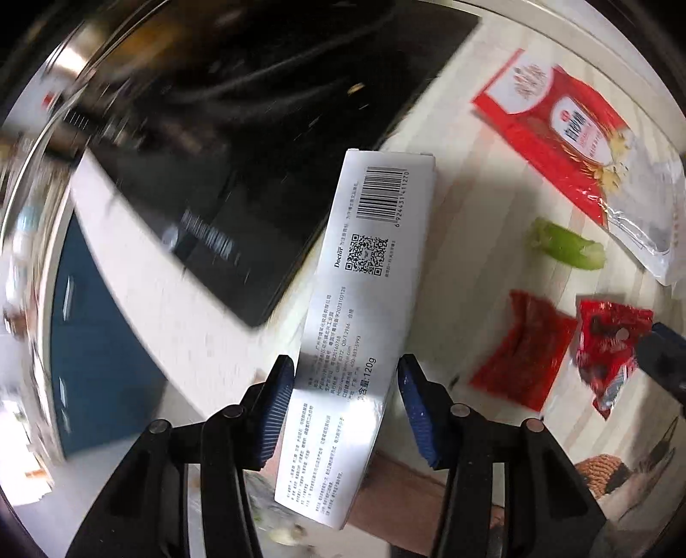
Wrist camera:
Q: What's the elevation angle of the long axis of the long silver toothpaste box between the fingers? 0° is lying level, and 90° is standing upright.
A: 0 degrees
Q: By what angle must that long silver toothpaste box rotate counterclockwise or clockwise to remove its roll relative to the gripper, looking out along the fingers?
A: turn it counterclockwise by 13 degrees
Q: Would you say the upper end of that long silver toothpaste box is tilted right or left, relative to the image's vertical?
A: right
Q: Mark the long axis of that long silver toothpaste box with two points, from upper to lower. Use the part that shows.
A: column 392, row 146 and column 305, row 521
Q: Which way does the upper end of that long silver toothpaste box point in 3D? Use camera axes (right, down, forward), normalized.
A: x=0.22, y=-0.97, z=0.05
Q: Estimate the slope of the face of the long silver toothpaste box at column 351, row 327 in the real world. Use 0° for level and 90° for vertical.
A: 5 degrees
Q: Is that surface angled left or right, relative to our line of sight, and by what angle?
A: left by 16 degrees
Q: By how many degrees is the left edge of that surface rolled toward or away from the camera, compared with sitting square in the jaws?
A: away by 18 degrees
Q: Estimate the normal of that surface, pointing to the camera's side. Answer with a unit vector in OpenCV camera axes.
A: x=-0.30, y=-0.12, z=-0.94
